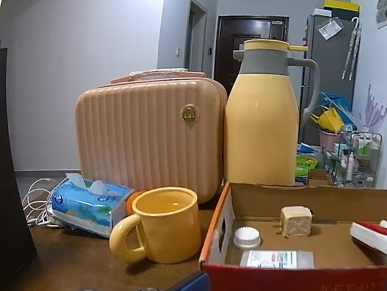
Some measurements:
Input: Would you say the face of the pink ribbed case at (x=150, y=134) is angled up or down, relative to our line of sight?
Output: Down.
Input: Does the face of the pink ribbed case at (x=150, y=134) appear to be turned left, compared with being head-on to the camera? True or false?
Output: True.
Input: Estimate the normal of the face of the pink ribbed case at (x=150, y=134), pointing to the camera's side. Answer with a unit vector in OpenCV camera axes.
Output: x=-0.24, y=0.21, z=-0.95
